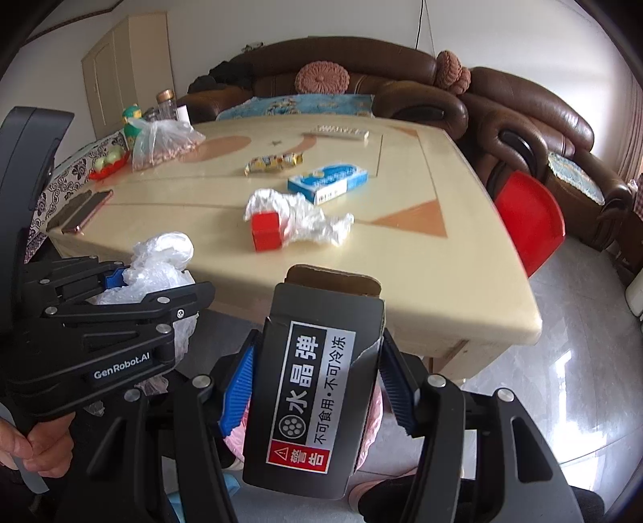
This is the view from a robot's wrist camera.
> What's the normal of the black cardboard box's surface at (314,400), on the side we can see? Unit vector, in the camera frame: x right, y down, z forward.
[0.04, -0.41, -0.91]
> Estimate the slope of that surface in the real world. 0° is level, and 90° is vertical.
21°
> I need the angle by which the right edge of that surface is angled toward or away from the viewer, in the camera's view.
0°
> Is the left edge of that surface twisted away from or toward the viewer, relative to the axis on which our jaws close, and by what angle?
toward by 1°
